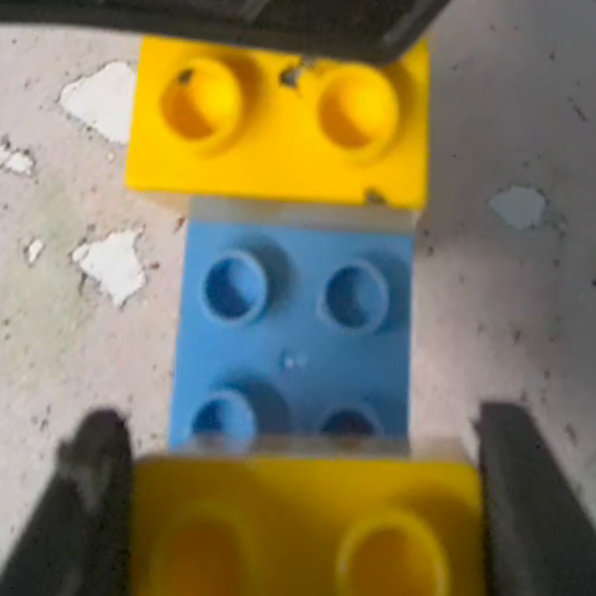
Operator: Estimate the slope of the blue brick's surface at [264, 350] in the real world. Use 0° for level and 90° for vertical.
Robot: 6°
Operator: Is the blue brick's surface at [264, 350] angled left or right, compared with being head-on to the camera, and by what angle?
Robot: left by 3°
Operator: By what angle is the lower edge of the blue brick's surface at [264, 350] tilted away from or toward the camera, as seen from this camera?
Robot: toward the camera by 6°
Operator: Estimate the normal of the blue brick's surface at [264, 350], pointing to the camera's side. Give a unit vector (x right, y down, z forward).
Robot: [-0.02, -0.14, -0.99]
